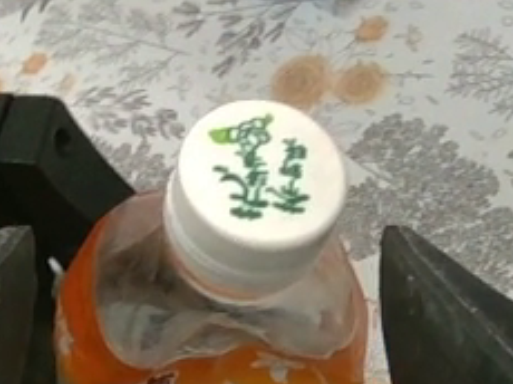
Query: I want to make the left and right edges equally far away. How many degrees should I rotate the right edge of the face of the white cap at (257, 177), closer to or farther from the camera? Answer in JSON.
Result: {"turn": "closer", "degrees": 8}
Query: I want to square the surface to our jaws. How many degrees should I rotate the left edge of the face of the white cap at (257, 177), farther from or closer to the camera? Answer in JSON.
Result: {"turn": "farther", "degrees": 5}
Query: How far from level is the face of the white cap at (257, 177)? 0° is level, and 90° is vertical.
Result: 32 degrees
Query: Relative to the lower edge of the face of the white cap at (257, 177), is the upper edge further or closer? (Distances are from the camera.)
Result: further
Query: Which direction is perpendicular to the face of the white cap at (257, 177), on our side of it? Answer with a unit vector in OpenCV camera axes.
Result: [0.13, -0.44, -0.89]
